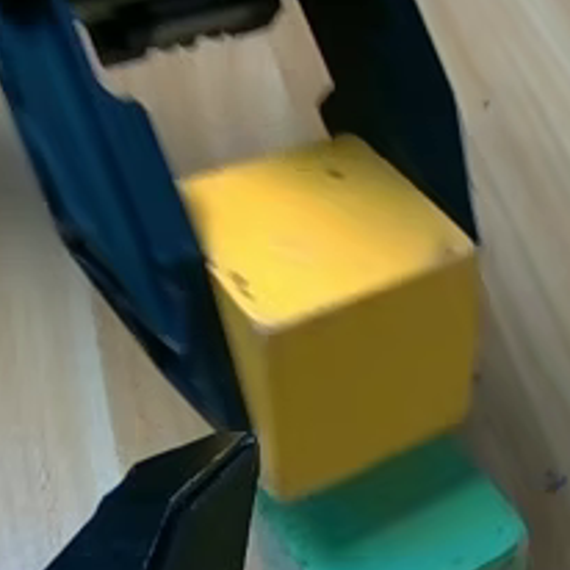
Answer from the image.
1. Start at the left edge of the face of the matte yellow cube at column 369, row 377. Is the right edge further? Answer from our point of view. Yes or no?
Yes.
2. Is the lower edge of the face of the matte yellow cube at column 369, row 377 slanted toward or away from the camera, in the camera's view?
Away from the camera.
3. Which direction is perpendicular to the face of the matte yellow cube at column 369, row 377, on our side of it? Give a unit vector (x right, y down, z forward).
x=0.48, y=0.50, z=-0.72
